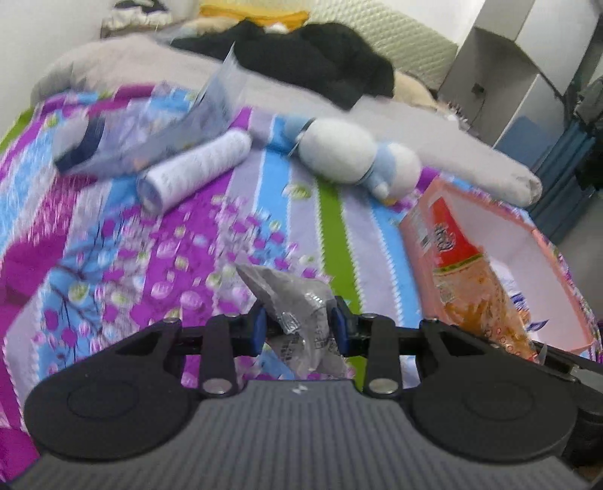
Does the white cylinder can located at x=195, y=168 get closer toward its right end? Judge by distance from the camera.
No

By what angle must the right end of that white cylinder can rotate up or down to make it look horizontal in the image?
Turn it down by 30°

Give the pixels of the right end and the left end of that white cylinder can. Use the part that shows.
x=252, y=138 and x=141, y=202

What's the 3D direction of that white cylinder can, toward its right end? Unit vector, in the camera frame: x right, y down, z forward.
x=0.43, y=-0.56, z=0.71

